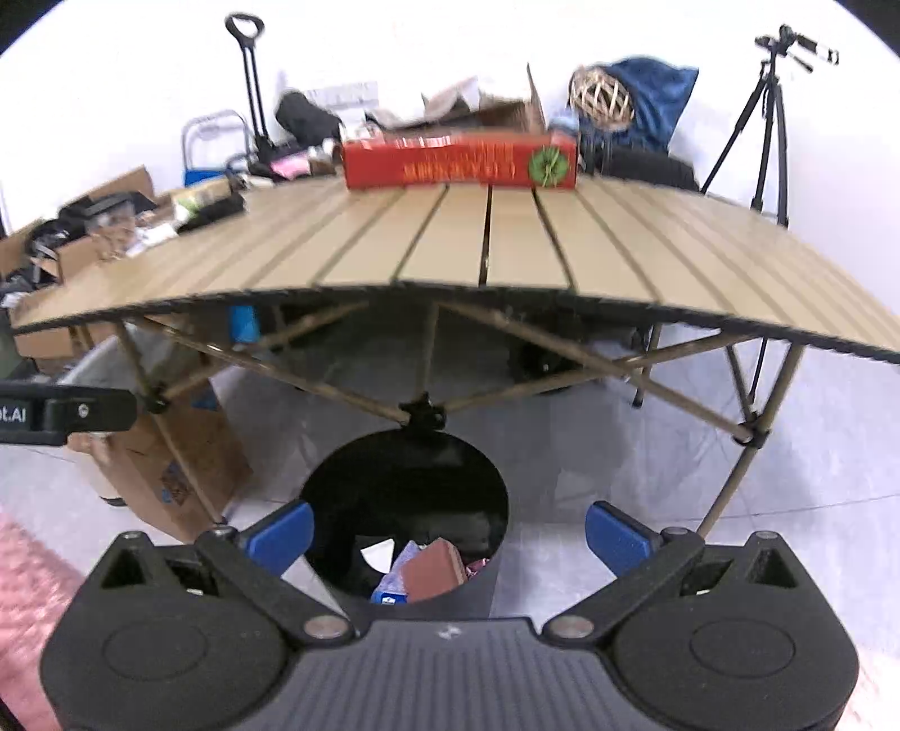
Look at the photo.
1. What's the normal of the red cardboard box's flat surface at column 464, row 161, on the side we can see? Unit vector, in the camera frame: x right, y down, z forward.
(-0.10, 0.60, -0.79)
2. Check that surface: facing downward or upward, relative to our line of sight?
down
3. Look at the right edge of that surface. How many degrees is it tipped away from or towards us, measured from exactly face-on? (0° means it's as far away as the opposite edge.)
towards by 4 degrees
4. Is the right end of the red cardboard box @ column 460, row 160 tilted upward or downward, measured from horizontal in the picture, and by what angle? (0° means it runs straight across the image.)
0 degrees
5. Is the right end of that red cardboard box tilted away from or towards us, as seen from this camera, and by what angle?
towards by 5 degrees
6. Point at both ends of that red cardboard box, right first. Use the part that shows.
column 576, row 168 and column 344, row 166
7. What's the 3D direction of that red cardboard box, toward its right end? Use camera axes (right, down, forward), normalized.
(0.99, 0.05, -0.10)
